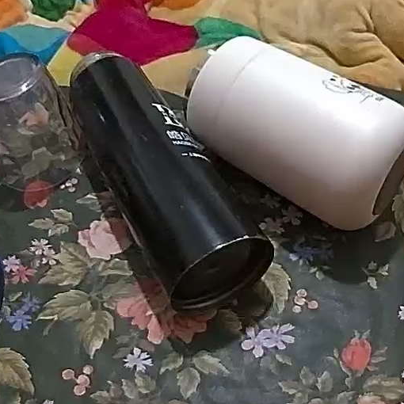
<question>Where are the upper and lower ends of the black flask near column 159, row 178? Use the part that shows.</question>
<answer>column 91, row 53 and column 231, row 300</answer>
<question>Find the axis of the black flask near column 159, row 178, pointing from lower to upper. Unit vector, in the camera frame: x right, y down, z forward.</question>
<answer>[-0.44, -0.70, 0.57]</answer>
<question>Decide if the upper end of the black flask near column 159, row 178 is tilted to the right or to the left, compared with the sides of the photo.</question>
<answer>left</answer>
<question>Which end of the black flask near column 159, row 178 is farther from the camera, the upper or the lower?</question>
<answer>upper</answer>
